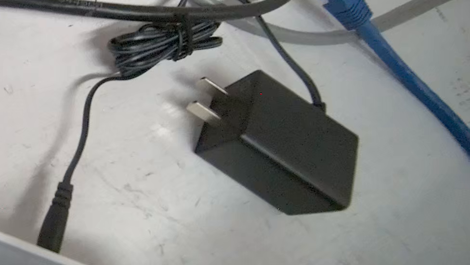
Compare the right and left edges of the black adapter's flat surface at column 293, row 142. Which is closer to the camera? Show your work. Normal (right, down, forward): [0.69, -0.28, -0.67]
Result: left
